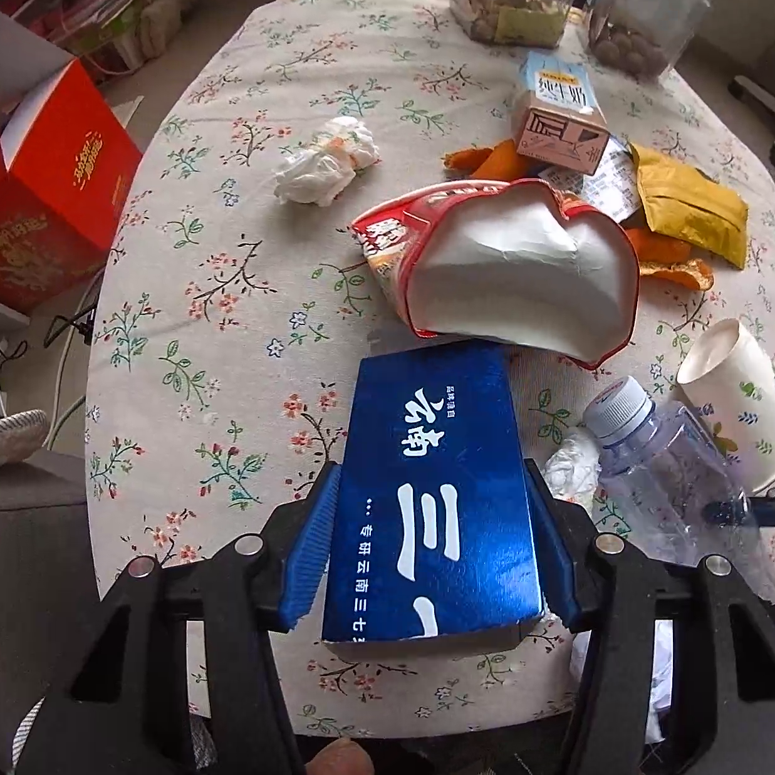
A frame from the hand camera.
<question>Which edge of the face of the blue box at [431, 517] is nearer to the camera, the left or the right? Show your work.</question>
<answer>Normal (right, down, forward): (-0.27, -0.73, -0.63)
Result: the right edge</answer>
